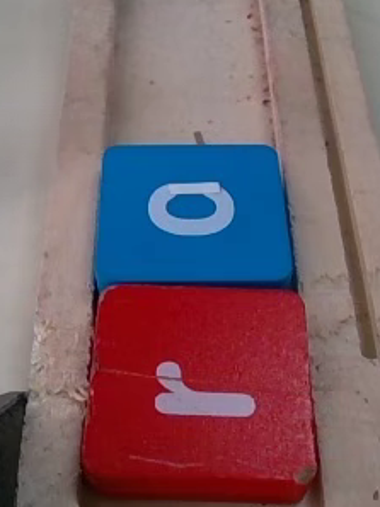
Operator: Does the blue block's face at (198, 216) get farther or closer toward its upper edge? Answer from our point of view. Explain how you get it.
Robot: Normal (right, down, forward): x=0.01, y=-0.65, z=-0.76
Result: Farther.
